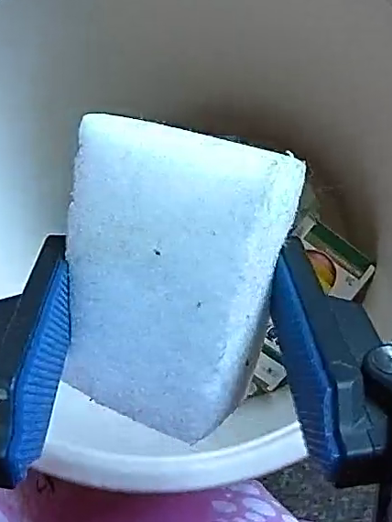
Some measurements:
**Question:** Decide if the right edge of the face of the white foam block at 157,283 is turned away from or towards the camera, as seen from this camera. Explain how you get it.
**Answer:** Normal (right, down, forward): (-0.34, 0.18, -0.92)
Result: towards the camera

